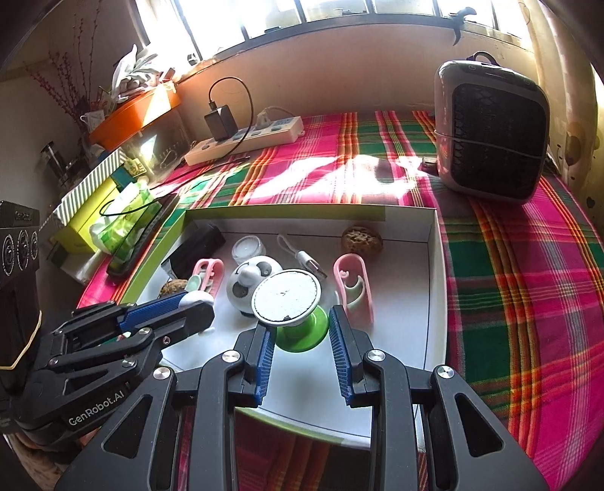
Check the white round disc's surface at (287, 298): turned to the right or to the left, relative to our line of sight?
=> Left
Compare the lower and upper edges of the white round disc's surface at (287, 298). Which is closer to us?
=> Lower
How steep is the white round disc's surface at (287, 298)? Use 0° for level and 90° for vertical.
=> 9 degrees
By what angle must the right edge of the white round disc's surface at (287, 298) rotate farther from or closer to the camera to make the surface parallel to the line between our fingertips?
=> Turn it 14 degrees farther from the camera
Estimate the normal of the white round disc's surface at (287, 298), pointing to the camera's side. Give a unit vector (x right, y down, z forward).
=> (-0.23, -0.76, -0.61)
